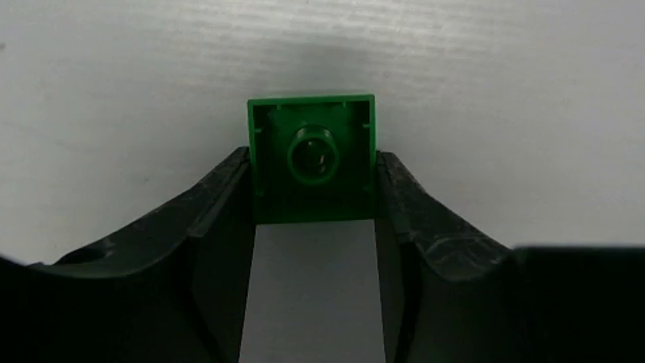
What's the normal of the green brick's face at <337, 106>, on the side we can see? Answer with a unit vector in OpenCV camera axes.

x=0.00, y=0.28, z=-0.96

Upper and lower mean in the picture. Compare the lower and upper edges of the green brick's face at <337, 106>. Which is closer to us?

upper

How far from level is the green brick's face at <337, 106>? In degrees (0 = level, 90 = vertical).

3°

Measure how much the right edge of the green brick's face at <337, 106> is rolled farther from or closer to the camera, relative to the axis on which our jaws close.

2° farther

